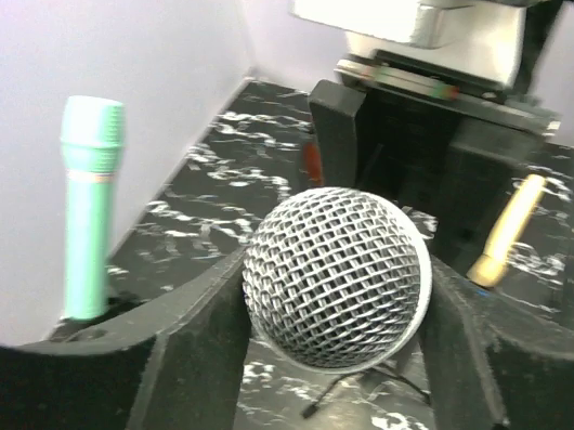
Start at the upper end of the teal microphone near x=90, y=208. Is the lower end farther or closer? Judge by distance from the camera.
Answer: farther
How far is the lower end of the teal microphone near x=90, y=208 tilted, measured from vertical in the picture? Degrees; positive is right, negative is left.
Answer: -4
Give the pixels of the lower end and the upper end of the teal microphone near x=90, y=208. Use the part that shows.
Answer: x=82, y=320 and x=98, y=98
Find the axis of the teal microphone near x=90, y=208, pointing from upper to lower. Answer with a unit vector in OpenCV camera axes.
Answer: x=-0.17, y=0.95, z=0.28
